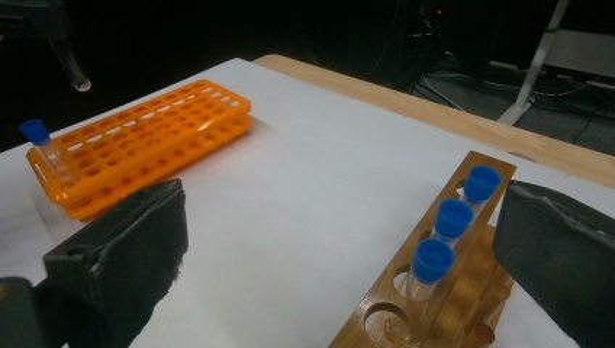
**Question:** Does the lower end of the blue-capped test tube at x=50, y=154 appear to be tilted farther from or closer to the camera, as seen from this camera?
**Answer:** farther

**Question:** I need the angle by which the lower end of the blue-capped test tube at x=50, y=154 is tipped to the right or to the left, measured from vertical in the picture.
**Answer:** 32° right

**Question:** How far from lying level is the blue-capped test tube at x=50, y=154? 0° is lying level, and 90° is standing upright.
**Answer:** 77°

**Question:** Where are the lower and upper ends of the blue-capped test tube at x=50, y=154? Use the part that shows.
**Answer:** x=70, y=186 and x=29, y=120

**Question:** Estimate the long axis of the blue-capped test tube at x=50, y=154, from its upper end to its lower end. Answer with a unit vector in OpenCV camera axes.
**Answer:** (-0.14, 0.68, 0.72)

